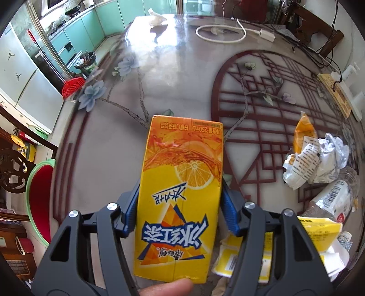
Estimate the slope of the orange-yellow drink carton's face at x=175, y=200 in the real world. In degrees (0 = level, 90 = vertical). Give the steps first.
Normal (right, down, forward): [0.04, -0.30, -0.95]
Up: [-0.03, -0.33, -0.94]
Result: 4 degrees
